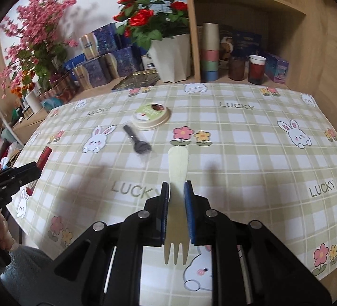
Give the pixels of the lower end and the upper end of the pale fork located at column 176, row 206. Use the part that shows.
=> column 174, row 264 and column 178, row 146
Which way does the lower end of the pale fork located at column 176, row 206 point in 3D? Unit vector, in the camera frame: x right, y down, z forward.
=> [-0.06, 0.88, -0.48]
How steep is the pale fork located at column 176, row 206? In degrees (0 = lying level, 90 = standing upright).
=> 11°
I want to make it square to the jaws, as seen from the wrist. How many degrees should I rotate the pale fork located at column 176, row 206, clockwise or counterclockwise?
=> turn it CCW by 2°
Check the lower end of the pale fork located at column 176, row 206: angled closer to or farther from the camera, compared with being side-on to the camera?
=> closer
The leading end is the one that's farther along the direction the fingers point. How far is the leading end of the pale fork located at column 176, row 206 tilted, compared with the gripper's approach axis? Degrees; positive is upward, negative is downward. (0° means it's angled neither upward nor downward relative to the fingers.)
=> 46
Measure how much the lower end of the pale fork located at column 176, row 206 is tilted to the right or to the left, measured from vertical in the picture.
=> left by 2°
